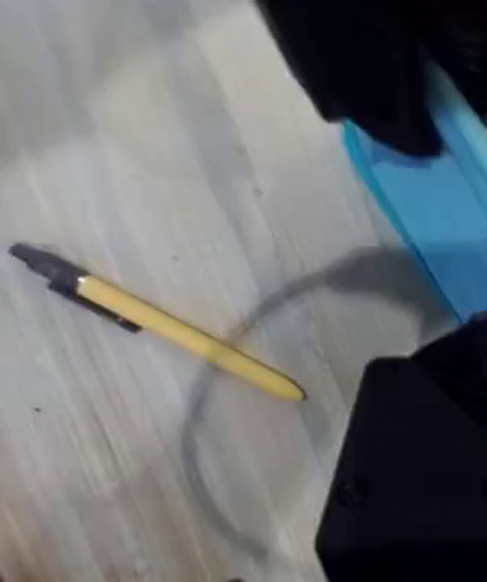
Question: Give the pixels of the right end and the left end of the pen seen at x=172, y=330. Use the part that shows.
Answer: x=306, y=396 and x=9, y=249

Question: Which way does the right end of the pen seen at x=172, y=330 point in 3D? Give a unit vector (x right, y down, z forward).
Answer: x=0.85, y=0.49, z=-0.21

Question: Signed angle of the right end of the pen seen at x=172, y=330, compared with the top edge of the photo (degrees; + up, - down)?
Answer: -26

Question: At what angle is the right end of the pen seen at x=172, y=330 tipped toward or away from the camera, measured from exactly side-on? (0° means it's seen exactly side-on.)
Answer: 16 deg toward

